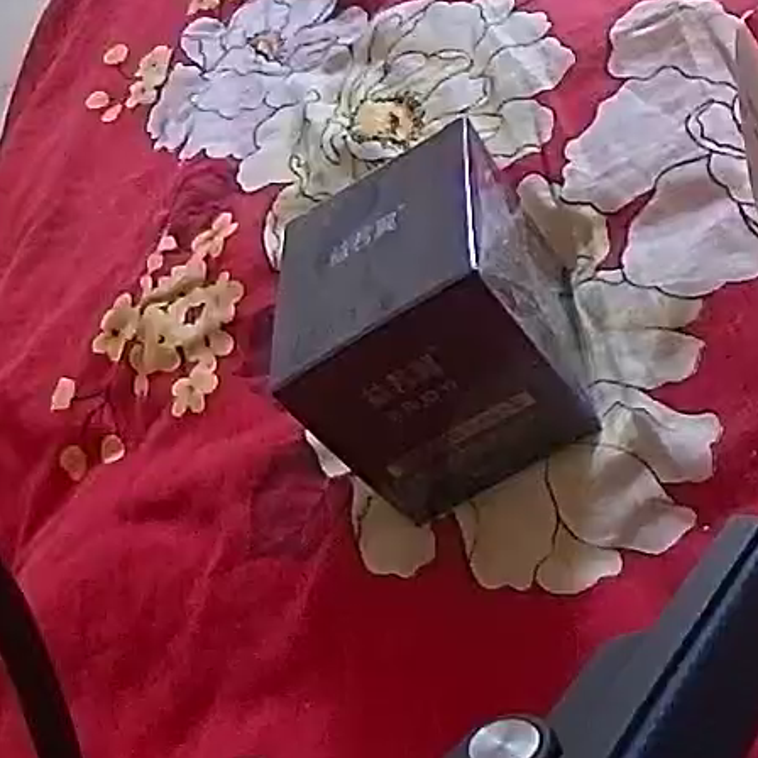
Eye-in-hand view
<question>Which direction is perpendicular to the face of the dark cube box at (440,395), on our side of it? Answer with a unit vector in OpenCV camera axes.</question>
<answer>x=-0.01, y=0.67, z=-0.74</answer>
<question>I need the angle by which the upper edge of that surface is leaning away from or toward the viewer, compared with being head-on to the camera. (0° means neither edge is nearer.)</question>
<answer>43 degrees toward</answer>
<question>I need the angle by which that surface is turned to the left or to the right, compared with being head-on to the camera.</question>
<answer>4 degrees right</answer>
